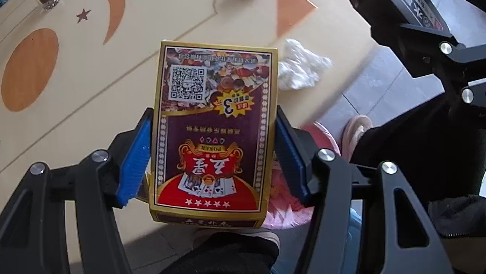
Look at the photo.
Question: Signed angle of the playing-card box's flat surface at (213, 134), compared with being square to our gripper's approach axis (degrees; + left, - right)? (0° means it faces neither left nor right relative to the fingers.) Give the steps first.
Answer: Normal (right, down, forward): x=0.13, y=0.13, z=-0.98
Fingers: x=-0.12, y=-0.58, z=0.80
Result: 1

